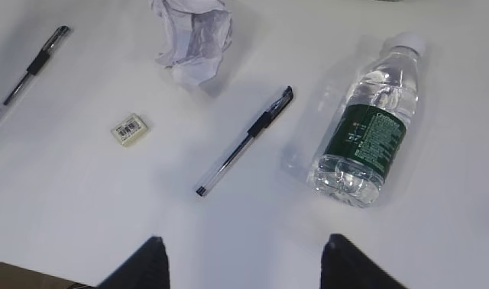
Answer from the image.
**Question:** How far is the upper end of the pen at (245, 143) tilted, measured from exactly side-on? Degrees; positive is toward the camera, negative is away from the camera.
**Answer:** -6

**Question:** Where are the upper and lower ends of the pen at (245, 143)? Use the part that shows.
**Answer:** (292, 89) and (199, 195)

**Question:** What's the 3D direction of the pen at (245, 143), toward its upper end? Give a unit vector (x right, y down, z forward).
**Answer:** x=0.66, y=-0.75, z=0.10

